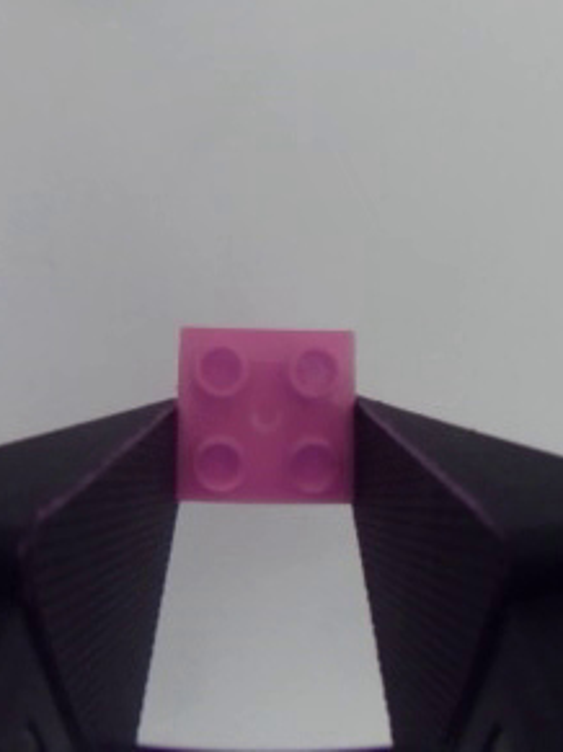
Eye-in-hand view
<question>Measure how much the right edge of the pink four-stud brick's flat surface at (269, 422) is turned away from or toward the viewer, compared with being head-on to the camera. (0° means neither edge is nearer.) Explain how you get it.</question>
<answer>Normal (right, down, forward): [0.02, 0.05, -1.00]
Result: 0°</answer>
